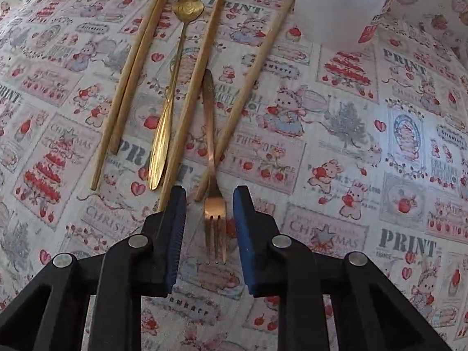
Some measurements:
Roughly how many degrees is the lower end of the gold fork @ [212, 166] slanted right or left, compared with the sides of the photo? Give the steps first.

Ends: lower [217, 264]; upper [206, 69]
Result: Right by 3 degrees

